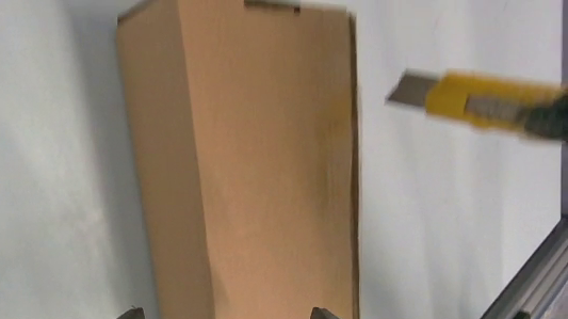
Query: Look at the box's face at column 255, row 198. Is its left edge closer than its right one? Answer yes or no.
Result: Yes.
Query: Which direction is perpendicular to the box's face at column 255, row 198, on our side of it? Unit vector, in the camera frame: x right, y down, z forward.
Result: x=0.68, y=-0.01, z=-0.74
